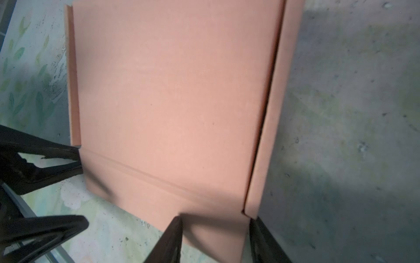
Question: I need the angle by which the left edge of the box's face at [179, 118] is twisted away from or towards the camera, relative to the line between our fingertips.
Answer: away by 24 degrees

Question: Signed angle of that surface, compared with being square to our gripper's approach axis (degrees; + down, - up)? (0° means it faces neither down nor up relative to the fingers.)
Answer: -18

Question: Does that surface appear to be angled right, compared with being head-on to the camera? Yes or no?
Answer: no

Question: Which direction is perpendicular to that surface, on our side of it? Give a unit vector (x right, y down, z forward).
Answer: [-0.42, 0.11, -0.90]

